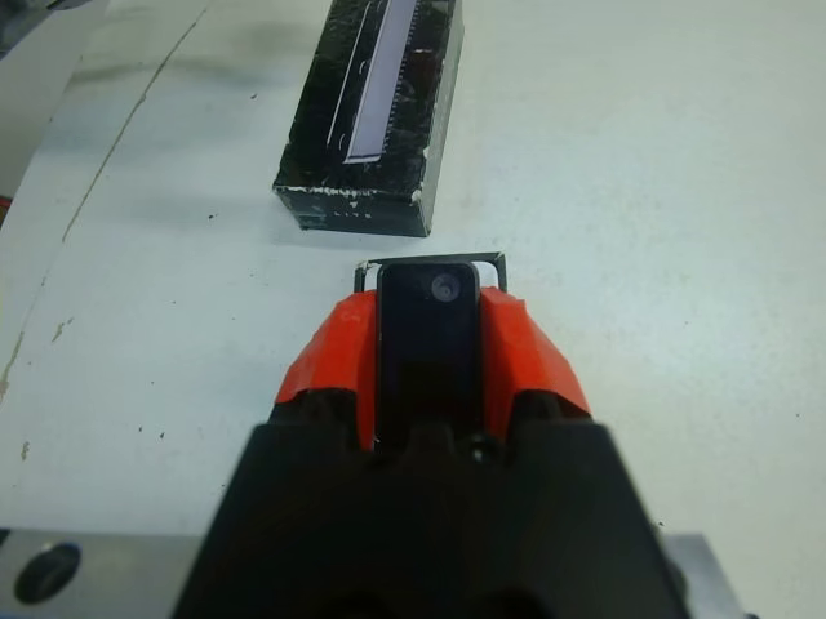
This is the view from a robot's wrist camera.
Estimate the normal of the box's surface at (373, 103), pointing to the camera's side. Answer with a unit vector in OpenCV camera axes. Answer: x=-0.13, y=-0.35, z=-0.93
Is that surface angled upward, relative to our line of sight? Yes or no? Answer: yes
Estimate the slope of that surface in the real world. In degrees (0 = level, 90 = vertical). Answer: 1 degree
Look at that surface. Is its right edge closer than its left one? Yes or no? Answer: yes
